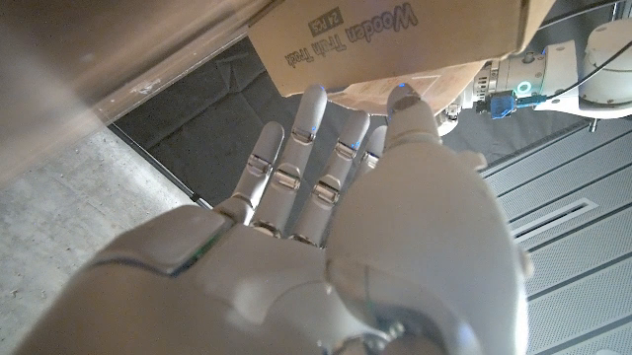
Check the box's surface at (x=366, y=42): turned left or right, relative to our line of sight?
left
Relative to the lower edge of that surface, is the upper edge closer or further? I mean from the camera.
closer
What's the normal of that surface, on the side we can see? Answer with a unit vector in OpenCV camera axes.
x=-0.62, y=0.68, z=-0.40
